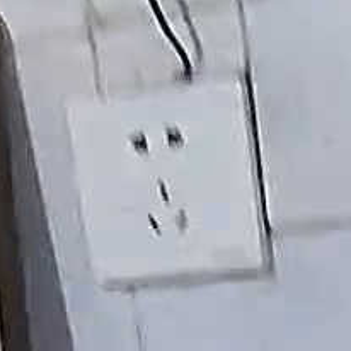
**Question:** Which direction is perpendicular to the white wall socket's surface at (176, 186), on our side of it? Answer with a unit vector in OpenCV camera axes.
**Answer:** [-0.43, 0.11, -0.90]

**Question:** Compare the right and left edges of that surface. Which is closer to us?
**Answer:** Right.

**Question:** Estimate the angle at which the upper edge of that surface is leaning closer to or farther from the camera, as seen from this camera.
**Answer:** Closer by 7°.

